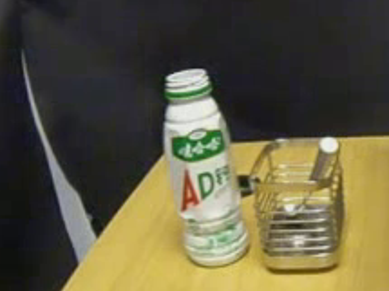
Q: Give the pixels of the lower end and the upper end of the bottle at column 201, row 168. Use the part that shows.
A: column 221, row 266 and column 187, row 69
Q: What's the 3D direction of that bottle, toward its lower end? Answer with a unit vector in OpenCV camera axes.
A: [0.16, 0.94, 0.29]
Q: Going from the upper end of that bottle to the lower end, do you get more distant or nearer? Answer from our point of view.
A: More distant
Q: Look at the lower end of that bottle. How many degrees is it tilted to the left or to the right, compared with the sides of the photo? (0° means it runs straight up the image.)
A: To the right by 10 degrees
